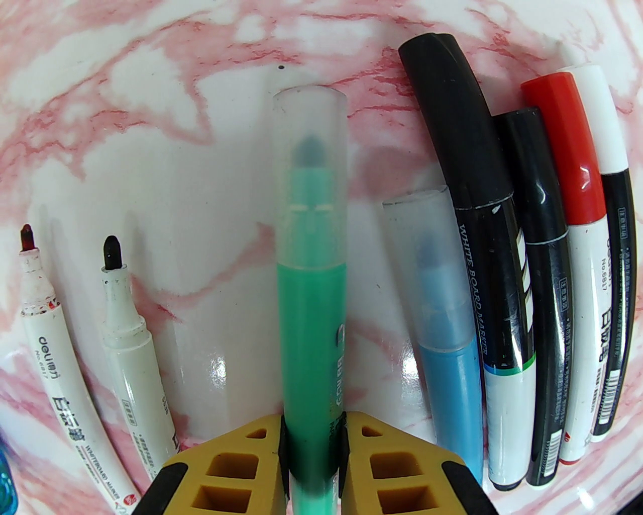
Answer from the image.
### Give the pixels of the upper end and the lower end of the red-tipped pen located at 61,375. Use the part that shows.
27,224 and 133,512

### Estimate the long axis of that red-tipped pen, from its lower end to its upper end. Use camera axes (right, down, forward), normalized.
[-0.06, -0.98, -0.19]

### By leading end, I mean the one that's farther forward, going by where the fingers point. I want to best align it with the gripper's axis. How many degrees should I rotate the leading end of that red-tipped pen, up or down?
Turn it down by 74 deg.

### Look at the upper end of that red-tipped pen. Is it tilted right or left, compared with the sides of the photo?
Left.

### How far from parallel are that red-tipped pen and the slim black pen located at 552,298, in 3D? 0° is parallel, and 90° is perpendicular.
17 deg.

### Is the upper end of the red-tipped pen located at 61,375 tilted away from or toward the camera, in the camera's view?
Toward.

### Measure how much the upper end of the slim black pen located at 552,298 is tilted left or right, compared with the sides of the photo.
Left by 3 deg.

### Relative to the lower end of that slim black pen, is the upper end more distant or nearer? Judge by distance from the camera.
Nearer.

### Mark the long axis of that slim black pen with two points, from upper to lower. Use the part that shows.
514,110 and 536,486

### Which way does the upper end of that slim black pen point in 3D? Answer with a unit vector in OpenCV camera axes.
[-0.35, -0.91, -0.23]

